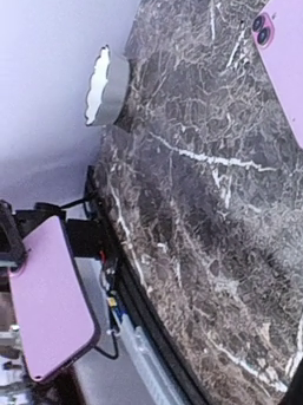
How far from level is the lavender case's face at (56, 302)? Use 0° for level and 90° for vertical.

48 deg

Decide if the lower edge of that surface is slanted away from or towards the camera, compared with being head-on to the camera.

Towards

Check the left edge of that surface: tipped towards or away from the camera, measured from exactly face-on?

Away

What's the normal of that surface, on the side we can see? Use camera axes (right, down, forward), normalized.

[-0.42, -0.65, -0.64]

